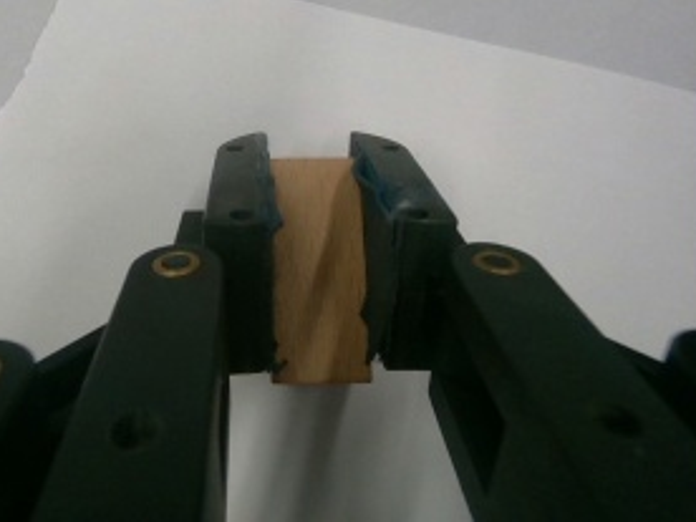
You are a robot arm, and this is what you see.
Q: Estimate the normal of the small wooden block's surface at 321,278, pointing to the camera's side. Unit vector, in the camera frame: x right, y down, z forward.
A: [0.12, -0.18, -0.98]
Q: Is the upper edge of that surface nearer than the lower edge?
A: No
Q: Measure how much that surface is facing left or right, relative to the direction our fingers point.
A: 0°
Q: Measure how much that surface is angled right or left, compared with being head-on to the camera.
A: Right by 4°
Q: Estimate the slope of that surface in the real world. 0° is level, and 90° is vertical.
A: 1°
